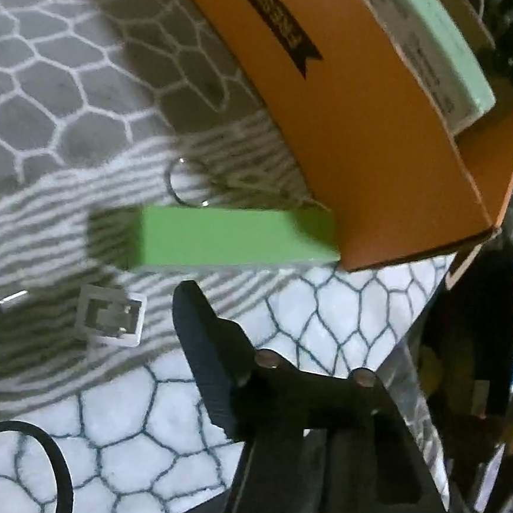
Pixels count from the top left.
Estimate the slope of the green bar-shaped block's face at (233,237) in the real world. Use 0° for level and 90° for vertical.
1°.

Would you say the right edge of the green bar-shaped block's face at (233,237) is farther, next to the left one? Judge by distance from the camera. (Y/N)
Y

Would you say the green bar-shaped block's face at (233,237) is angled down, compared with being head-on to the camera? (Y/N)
N

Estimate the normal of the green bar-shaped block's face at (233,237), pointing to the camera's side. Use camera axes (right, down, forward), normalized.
x=0.51, y=-0.11, z=-0.85

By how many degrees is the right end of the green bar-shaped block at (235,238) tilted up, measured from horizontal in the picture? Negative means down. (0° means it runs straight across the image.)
0

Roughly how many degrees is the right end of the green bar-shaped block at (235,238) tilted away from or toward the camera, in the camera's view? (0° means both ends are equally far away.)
31° away.

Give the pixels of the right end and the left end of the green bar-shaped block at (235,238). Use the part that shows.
(339,236) and (129,237)

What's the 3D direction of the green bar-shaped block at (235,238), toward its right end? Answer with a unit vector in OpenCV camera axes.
x=0.86, y=-0.01, z=0.52

